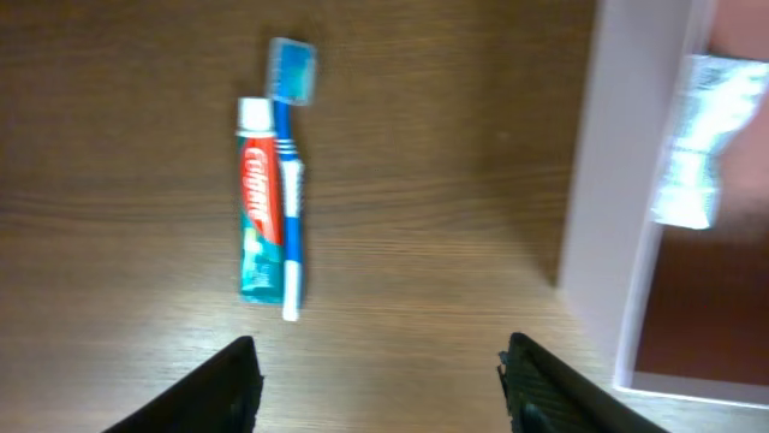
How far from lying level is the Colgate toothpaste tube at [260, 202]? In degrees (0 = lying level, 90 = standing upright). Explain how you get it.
Ends: upper [255, 98]; lower [266, 305]
Axis, lower to upper (right, down, forward): [0.06, -0.94, -0.34]
Up: [-0.14, 0.27, -0.95]
Result: 3 degrees.
